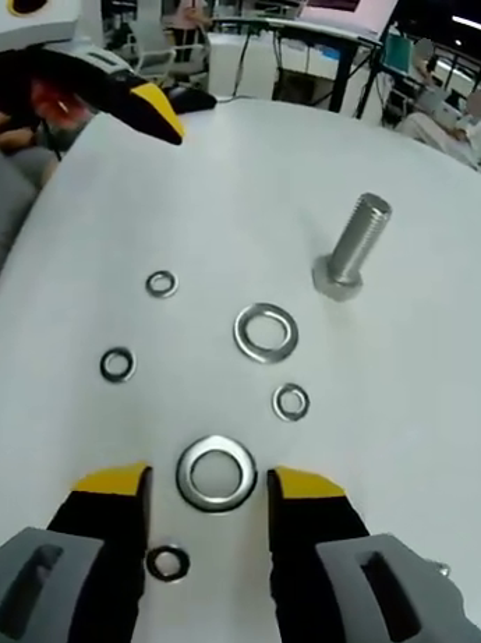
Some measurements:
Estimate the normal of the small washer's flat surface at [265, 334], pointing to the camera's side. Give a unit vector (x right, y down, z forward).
[0.14, -0.52, -0.84]
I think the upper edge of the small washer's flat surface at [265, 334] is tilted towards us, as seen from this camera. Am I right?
No
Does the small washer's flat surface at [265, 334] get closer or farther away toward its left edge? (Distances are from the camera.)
Closer
